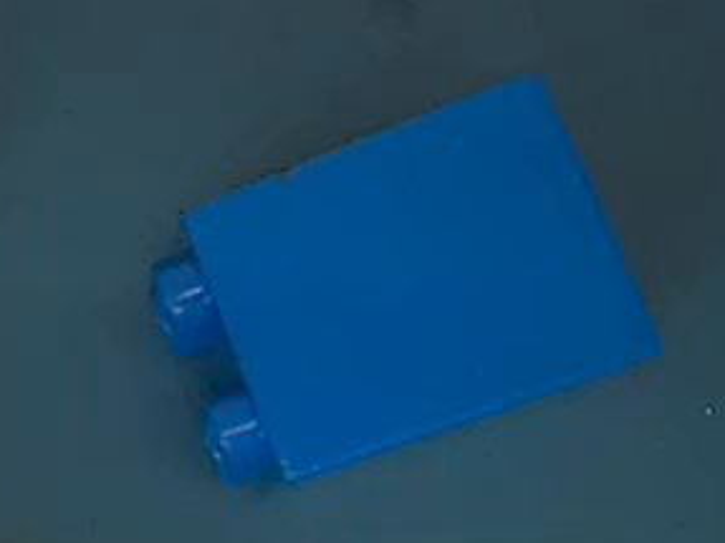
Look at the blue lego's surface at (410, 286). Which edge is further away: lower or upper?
Upper.
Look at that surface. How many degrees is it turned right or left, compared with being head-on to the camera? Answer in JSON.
{"direction": "right", "degrees": 7}
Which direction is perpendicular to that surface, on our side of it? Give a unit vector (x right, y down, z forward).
[0.11, -0.17, -0.98]
